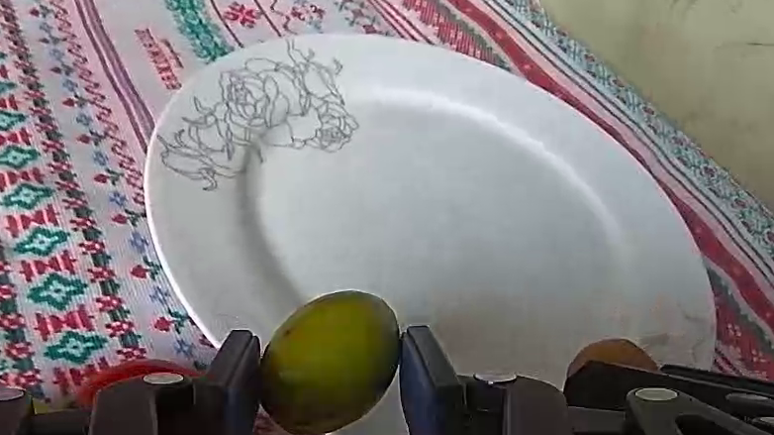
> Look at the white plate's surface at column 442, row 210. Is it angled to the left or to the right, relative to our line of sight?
to the right
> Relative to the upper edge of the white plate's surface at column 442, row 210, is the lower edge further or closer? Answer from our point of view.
closer
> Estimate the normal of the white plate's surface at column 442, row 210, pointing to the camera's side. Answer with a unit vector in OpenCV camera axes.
x=0.30, y=-0.69, z=-0.67
